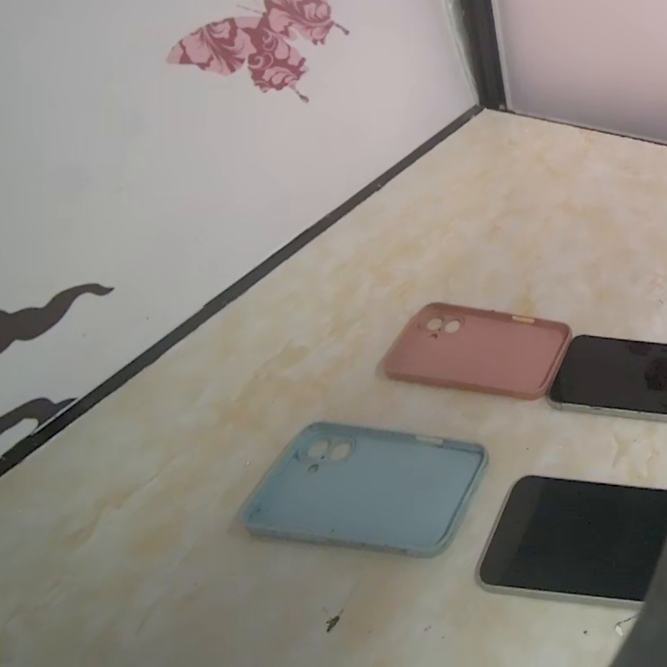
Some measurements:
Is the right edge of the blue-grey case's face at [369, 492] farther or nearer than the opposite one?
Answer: nearer
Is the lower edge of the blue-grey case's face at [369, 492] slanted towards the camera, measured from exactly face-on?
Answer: yep
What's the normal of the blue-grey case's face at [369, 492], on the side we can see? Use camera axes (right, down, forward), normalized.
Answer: (-0.29, -0.69, -0.66)
